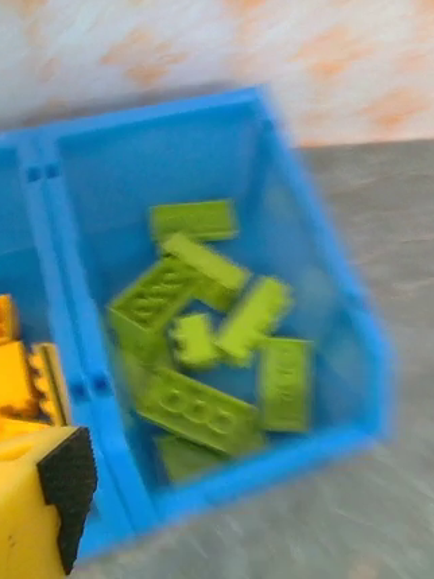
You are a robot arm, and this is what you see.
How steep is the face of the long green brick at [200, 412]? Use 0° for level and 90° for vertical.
4°
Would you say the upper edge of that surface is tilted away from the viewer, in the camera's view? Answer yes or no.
yes
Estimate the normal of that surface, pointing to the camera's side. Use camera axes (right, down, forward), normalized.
(0.04, -0.36, -0.93)
